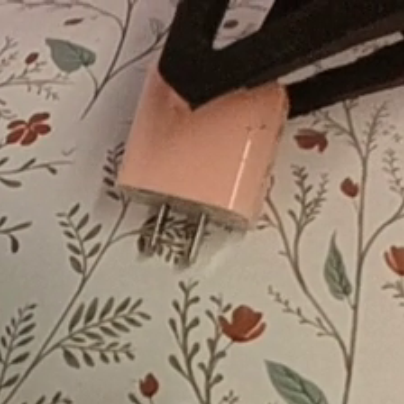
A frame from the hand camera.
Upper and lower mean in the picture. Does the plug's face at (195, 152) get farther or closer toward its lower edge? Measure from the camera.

Closer

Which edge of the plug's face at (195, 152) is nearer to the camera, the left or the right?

The right edge

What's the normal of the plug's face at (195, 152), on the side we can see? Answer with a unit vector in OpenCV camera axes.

[-0.16, -0.23, -0.96]

